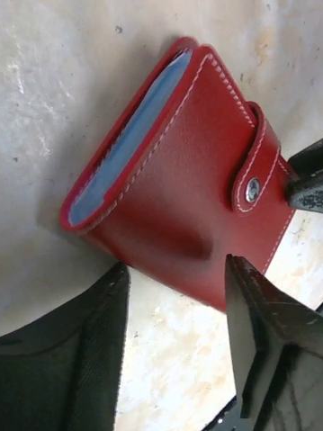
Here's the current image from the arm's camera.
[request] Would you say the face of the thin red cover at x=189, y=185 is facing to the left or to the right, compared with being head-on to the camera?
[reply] right
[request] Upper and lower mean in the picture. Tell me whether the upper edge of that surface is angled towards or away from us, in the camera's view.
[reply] towards
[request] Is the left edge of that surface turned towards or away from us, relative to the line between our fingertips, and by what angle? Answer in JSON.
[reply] {"direction": "towards", "degrees": 41}
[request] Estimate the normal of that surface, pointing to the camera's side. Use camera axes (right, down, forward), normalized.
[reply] [0.62, 0.32, -0.71]
